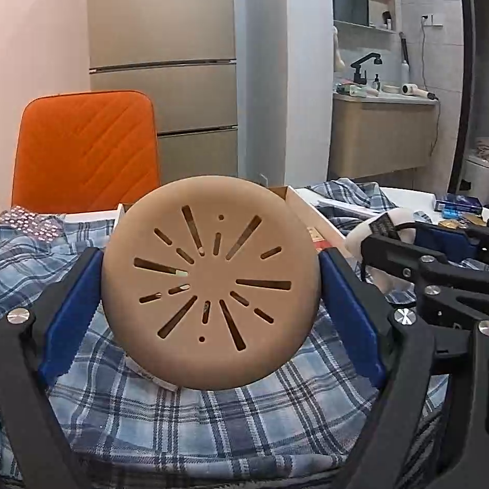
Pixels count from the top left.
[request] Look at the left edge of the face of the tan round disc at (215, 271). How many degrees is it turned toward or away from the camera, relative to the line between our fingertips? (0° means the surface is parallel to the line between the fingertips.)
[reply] 2° away.
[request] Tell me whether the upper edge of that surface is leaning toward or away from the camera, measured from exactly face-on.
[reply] Away.
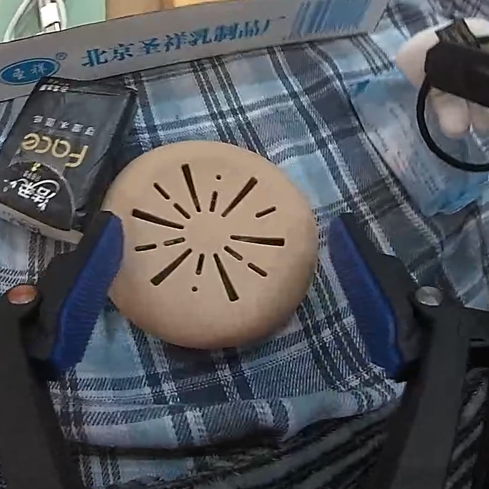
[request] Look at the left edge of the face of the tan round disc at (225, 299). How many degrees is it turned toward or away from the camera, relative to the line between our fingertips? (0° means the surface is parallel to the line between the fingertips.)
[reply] 5° toward.
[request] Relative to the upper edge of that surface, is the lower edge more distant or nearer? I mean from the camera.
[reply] Nearer.
